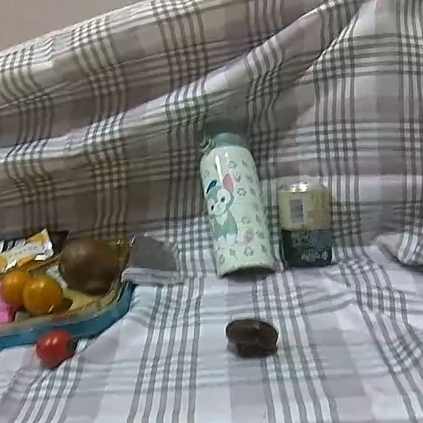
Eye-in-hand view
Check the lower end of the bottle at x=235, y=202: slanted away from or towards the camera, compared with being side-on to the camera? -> towards
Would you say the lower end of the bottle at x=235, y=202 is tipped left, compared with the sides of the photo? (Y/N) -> N
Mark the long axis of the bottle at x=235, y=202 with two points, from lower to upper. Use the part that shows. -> x=244, y=275 and x=224, y=131
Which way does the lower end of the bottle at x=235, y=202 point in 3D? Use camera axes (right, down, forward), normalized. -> (0.10, 0.90, -0.42)
